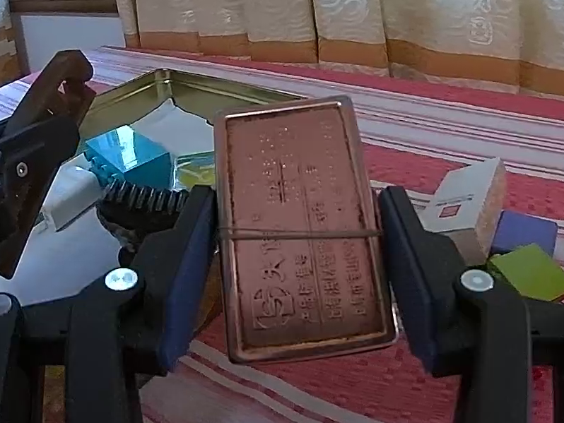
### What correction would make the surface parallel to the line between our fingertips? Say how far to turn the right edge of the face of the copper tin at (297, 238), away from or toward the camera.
turn it away from the camera by 3°

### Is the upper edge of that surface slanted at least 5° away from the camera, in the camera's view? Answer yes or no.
yes

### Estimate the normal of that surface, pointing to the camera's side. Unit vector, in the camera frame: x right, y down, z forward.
x=-0.08, y=-0.35, z=-0.93

